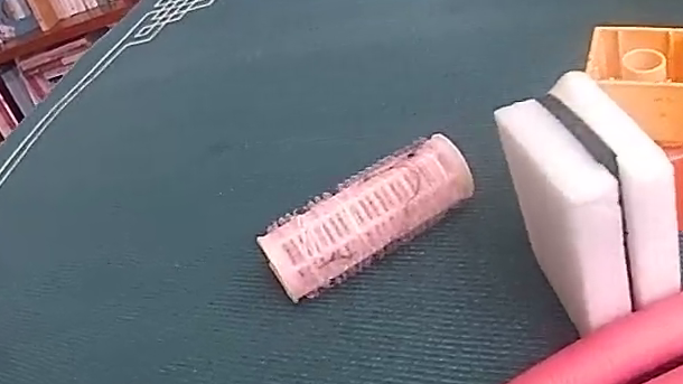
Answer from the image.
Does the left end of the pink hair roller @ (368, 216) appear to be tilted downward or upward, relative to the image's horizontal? Down.
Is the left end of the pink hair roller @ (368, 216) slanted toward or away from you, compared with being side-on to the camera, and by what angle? 10 degrees toward.
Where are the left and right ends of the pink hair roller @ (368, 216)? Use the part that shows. (271, 273) and (465, 159)
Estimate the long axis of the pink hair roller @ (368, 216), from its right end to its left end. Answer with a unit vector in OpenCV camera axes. x=-0.85, y=0.50, z=-0.16
